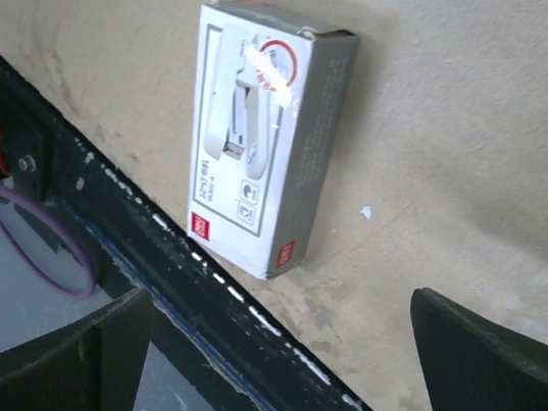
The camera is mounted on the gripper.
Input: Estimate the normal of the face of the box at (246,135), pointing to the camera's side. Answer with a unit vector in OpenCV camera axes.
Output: x=-0.57, y=0.32, z=-0.76
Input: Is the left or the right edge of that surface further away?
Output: Left
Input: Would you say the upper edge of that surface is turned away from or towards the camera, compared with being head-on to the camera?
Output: Towards
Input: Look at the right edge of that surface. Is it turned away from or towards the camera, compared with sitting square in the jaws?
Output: Towards
